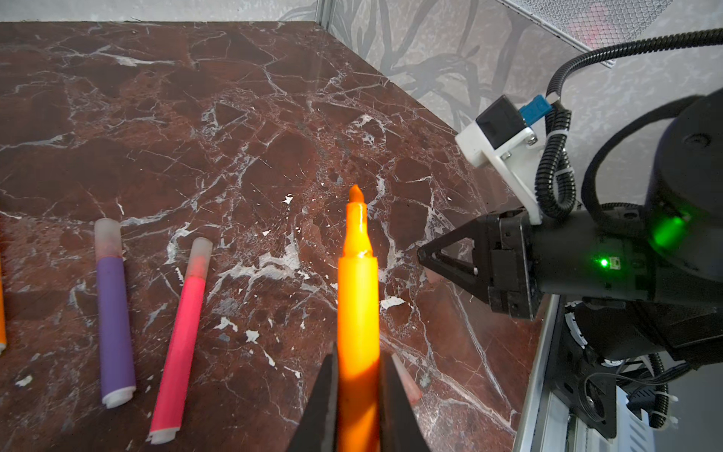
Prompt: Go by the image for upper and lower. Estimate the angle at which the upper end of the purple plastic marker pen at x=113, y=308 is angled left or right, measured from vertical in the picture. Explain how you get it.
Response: Ends: upper x=105, y=218; lower x=121, y=404
Result: 5° left

